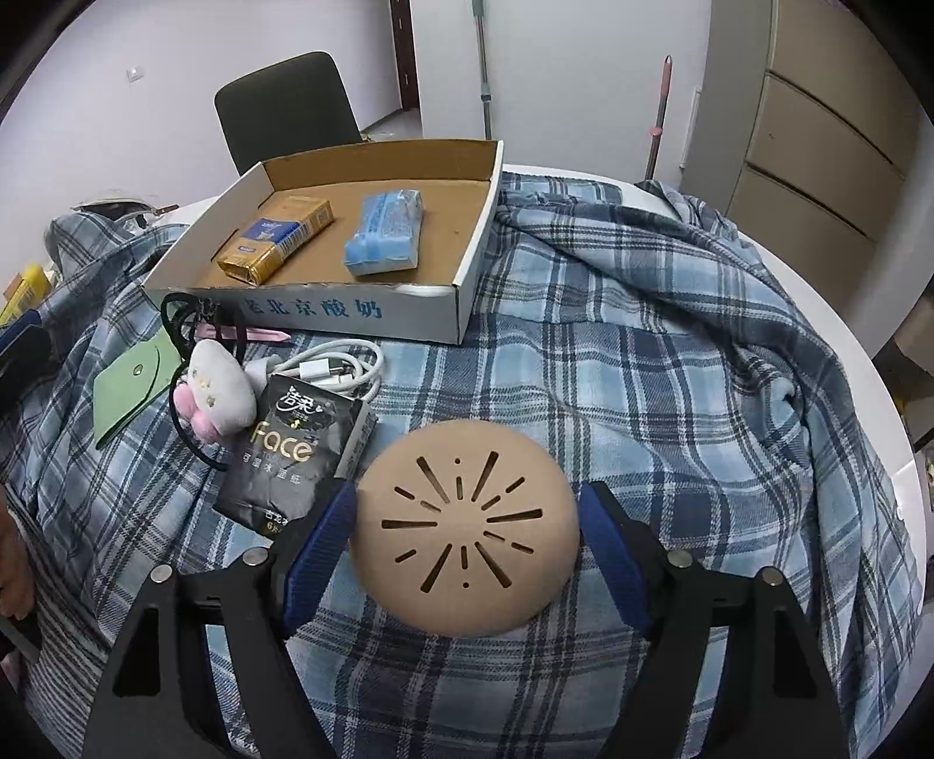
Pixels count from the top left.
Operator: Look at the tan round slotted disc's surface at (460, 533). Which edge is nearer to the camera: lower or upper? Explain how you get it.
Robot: Normal (right, down, forward): [-0.04, -0.54, -0.84]
Result: lower
